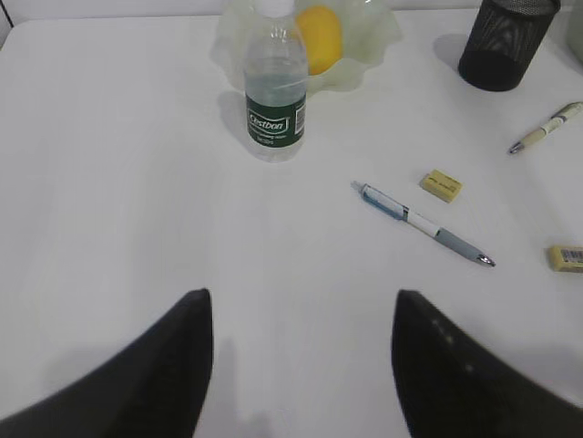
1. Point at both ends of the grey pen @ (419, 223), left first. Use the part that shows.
(351, 184) and (494, 266)
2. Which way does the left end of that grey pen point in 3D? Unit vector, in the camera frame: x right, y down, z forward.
(-0.79, -0.51, 0.35)
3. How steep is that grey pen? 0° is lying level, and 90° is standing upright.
1°
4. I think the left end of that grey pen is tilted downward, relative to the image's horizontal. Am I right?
no
